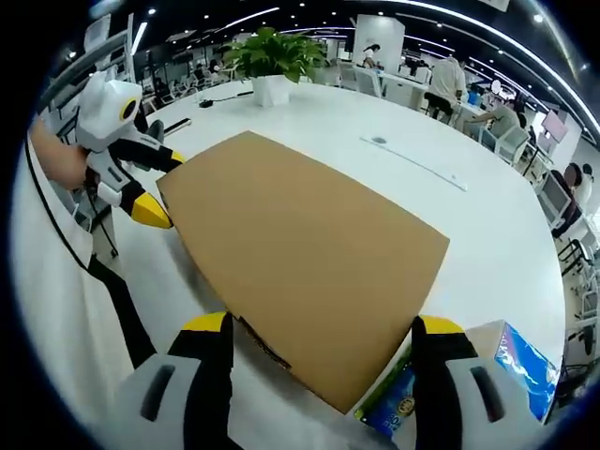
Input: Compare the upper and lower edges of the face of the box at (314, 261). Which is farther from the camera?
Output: upper
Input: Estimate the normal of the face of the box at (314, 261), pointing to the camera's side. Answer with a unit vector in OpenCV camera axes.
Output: [-0.04, -0.63, -0.78]
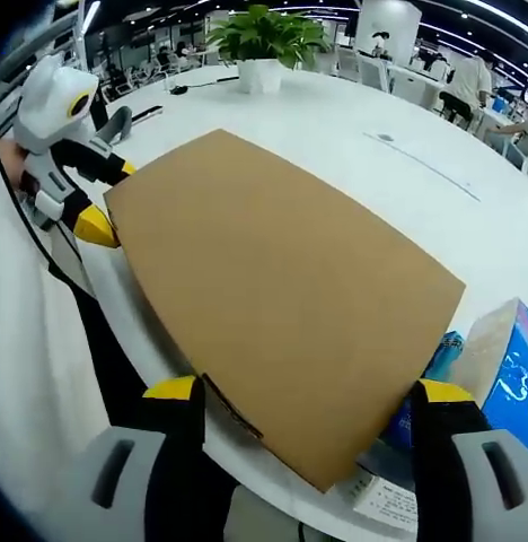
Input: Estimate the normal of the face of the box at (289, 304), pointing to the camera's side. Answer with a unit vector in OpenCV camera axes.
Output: [-0.11, -0.54, -0.83]
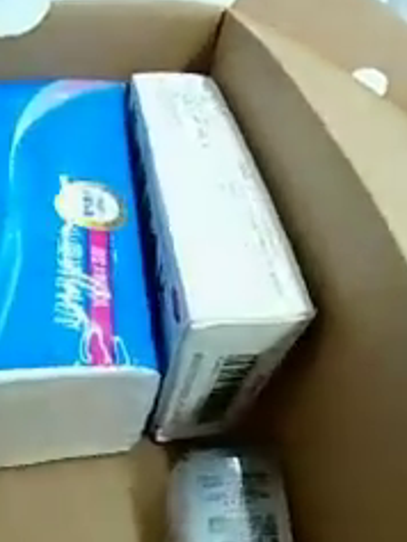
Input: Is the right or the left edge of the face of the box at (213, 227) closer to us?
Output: left
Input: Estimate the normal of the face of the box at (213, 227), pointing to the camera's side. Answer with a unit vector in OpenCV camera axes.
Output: [0.17, -0.66, -0.73]
